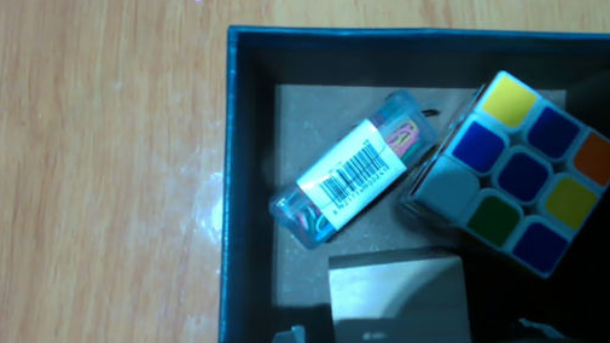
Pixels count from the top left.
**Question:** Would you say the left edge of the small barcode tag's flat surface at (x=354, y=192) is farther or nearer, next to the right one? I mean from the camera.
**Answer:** nearer

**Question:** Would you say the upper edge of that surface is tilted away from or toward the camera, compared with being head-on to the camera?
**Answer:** toward

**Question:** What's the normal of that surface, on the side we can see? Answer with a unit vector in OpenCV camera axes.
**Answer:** (0.18, 0.16, -0.97)

